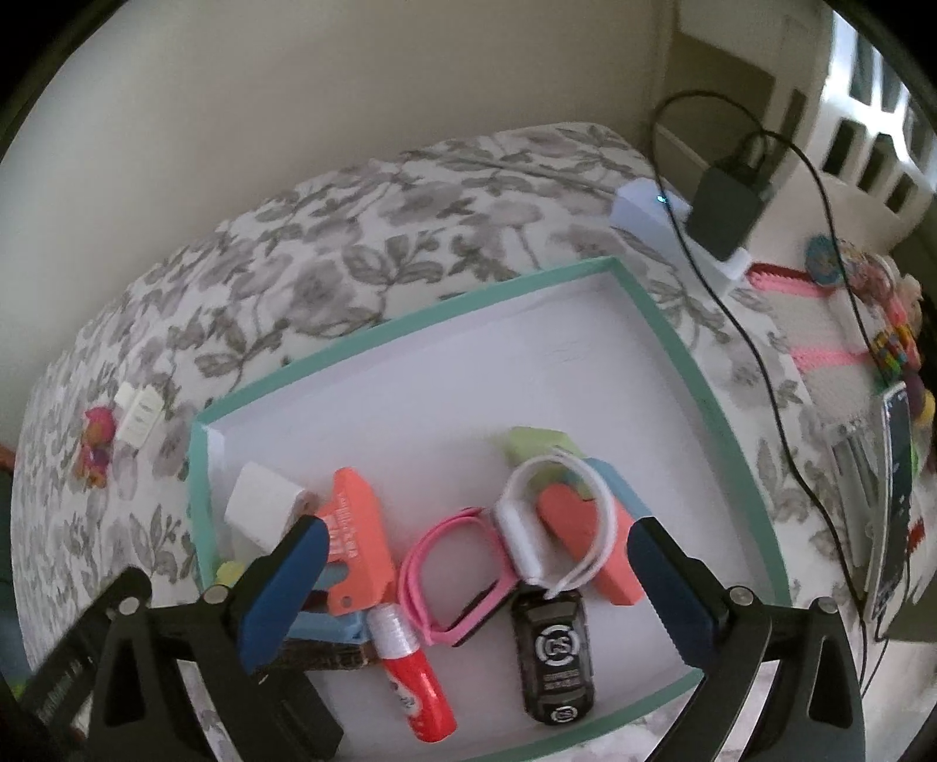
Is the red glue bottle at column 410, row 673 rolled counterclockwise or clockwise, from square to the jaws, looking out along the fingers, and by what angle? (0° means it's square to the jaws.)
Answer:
27 deg counterclockwise
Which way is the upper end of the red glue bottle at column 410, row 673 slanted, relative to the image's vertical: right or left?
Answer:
left
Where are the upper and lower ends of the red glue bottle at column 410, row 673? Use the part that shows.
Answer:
column 377, row 605 and column 447, row 738
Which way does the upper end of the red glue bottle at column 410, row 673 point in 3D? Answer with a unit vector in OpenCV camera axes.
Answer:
x=-0.39, y=-0.84, z=0.38
